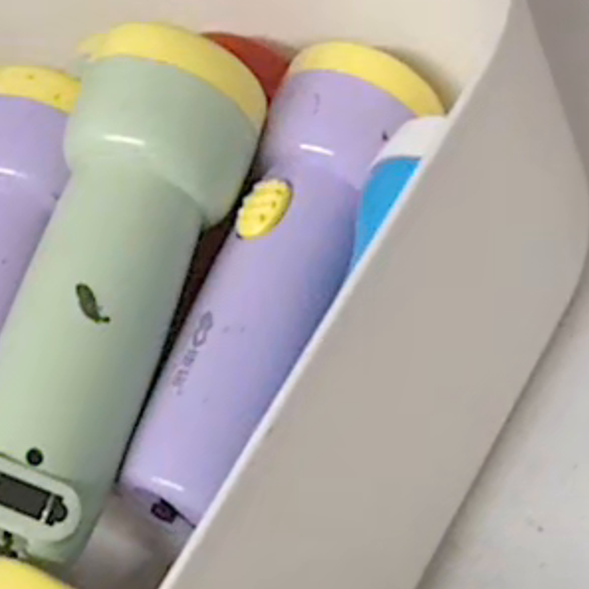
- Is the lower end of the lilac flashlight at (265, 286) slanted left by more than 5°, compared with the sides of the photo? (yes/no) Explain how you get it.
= Ends: lower (160, 520); upper (373, 45)
Result: Yes
